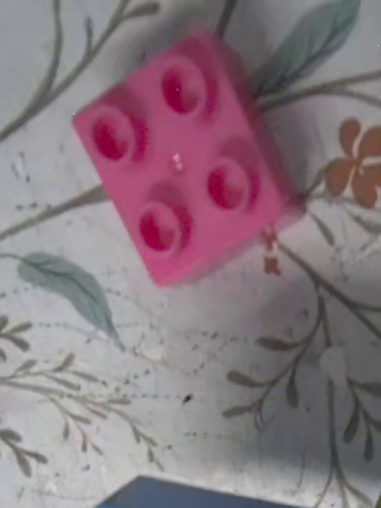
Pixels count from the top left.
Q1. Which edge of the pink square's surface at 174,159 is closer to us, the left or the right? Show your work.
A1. Normal (right, down, forward): x=-0.31, y=0.02, z=-0.95
Result: the right edge

